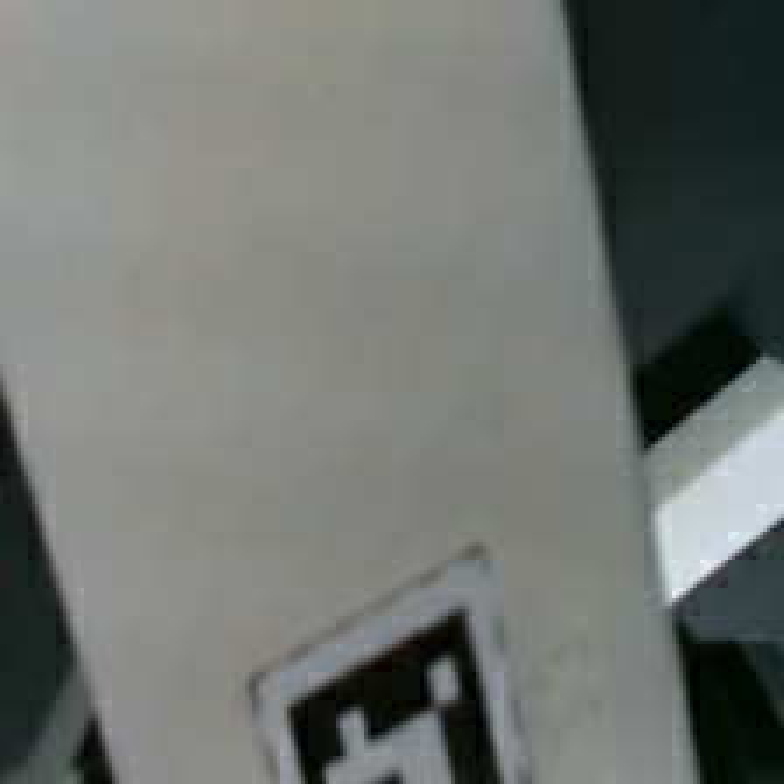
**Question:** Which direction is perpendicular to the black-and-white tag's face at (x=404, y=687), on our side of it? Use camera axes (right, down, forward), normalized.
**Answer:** (-0.06, 0.20, -0.98)

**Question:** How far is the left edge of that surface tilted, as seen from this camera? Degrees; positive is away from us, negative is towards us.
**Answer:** 3

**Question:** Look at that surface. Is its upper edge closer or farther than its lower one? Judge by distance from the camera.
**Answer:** Closer

